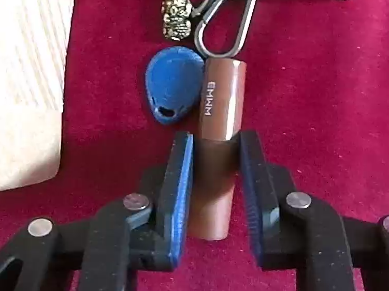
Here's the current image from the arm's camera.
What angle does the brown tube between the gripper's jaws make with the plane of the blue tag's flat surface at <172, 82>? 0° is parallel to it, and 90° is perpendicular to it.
1 degree

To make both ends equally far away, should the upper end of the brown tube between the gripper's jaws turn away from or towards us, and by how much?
turn it away from us by 7 degrees

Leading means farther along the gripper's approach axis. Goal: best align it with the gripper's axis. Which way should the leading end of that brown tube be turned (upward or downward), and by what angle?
turn it down by 65 degrees

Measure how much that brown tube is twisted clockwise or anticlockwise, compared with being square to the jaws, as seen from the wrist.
clockwise by 8 degrees

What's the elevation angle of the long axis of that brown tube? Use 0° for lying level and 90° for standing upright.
1 degree

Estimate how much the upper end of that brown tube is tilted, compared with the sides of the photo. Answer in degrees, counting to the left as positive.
-7

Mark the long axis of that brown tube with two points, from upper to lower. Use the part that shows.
<228, 58> and <205, 239>

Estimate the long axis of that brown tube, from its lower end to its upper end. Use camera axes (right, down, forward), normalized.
[0.12, -0.99, -0.10]

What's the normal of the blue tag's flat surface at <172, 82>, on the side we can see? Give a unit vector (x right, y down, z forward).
[-0.17, 0.09, -0.98]

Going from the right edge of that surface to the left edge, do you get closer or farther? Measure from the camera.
farther

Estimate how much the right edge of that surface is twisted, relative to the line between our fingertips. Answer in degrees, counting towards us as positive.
6

